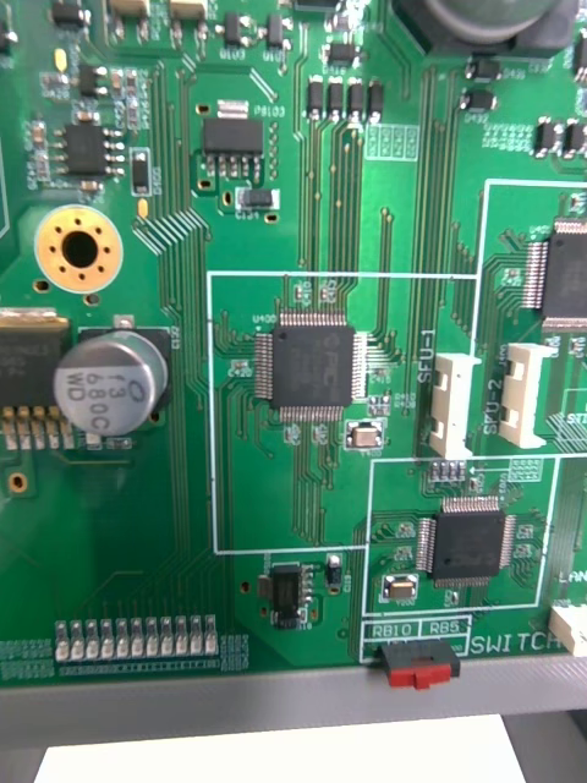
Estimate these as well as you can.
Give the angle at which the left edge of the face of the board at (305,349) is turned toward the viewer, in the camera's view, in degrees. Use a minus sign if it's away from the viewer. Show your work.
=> Normal (right, down, forward): (0.10, 0.22, -0.97)
Result: 7
